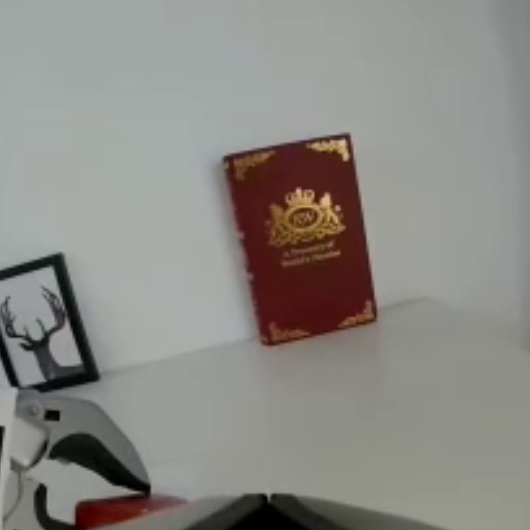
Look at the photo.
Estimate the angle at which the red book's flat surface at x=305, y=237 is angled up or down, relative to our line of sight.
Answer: 4 degrees down
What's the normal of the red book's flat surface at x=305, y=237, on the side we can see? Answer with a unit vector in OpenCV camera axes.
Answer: [0.05, 0.14, -0.99]
